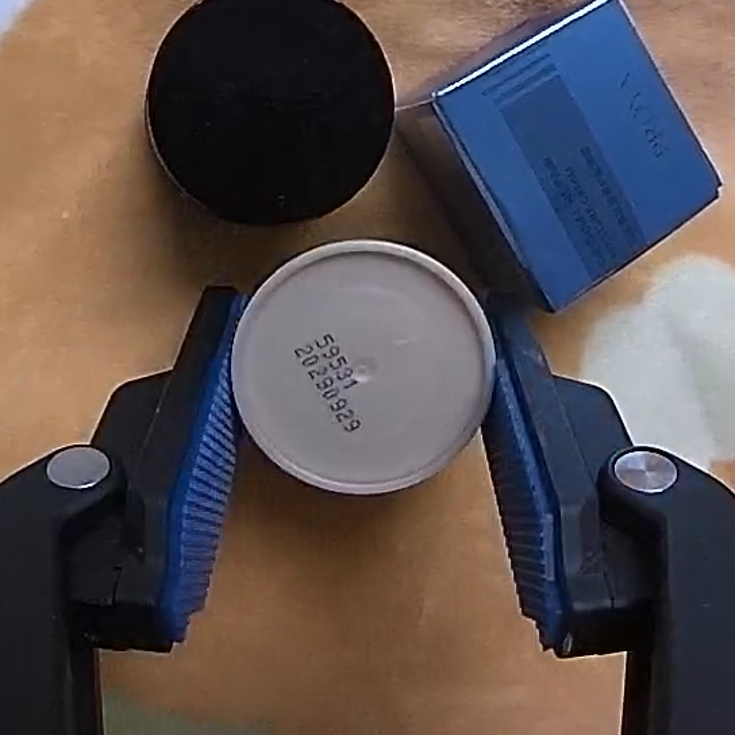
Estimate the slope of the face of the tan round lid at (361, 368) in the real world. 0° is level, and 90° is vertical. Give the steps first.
Normal (right, down, forward): [-0.01, 0.17, -0.99]
Up: [0.22, 0.36, -0.91]
Result: 17°.
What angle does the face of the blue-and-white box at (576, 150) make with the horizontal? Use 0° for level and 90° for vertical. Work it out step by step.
Normal (right, down, forward): [0.18, 0.28, -0.94]
Up: [0.22, 0.36, -0.91]
Result: 5°.
